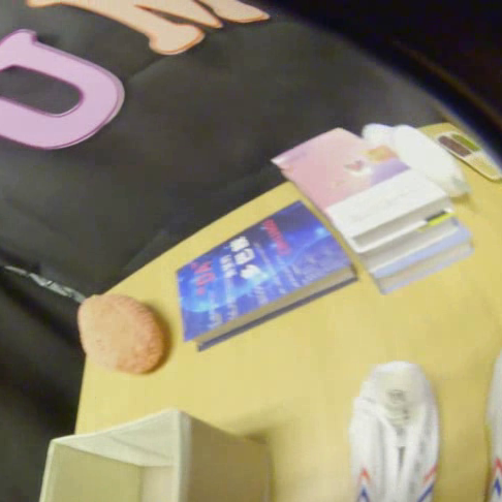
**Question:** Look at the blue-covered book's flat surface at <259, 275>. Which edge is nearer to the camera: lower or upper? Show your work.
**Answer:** Normal (right, down, forward): (-0.51, -0.61, -0.61)
Result: the lower edge

